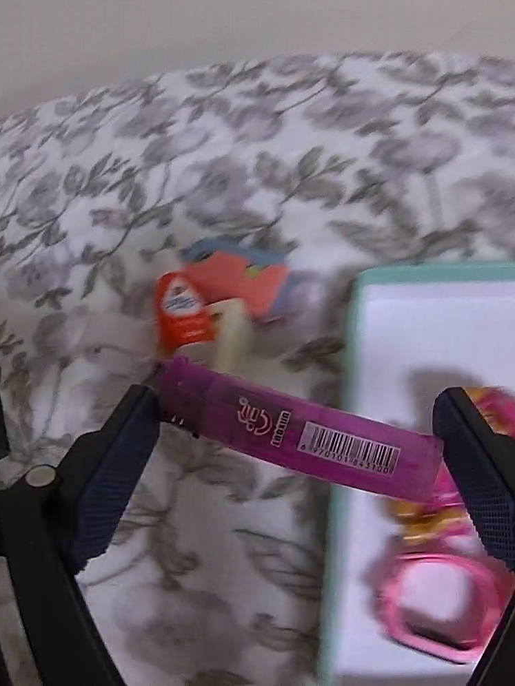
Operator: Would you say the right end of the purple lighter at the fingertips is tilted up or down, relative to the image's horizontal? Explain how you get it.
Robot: Ends: right (438,476); left (152,380)
Result: down
